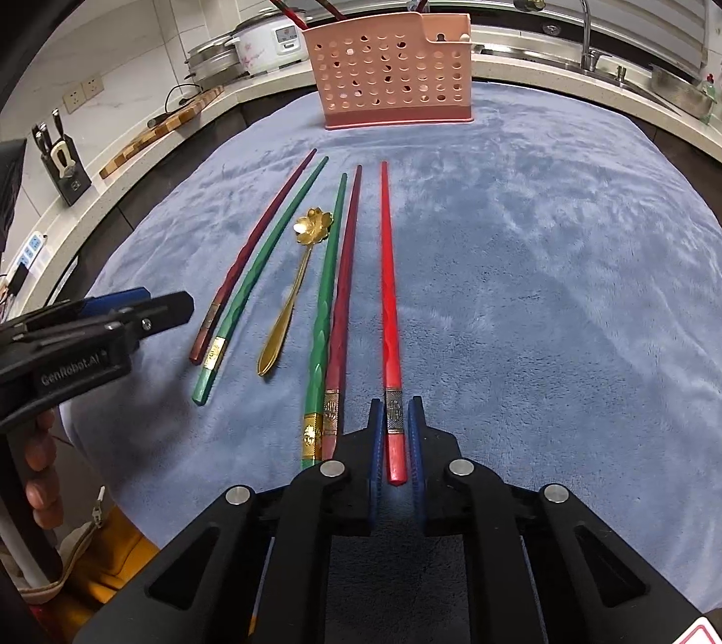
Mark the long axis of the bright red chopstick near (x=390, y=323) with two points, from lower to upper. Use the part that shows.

(x=398, y=485) and (x=383, y=161)

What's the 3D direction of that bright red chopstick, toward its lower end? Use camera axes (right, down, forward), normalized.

x=-0.02, y=0.82, z=-0.57

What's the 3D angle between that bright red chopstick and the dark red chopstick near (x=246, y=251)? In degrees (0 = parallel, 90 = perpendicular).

11°

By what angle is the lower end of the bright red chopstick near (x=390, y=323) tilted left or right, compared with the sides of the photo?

right by 2°

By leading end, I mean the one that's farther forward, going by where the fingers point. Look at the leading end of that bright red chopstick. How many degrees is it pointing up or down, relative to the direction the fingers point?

up by 42°

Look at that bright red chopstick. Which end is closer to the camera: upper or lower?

the lower end

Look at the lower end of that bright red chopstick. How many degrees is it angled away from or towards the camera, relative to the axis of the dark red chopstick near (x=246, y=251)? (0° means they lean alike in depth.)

towards the camera by 3°

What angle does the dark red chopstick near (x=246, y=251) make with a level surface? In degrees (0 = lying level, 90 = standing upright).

0°

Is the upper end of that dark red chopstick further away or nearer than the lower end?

further away

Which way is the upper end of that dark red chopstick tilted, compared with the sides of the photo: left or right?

right

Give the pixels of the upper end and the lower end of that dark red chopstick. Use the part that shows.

(x=315, y=149) and (x=192, y=363)

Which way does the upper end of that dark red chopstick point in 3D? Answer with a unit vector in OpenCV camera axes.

x=0.19, y=-0.84, z=0.51

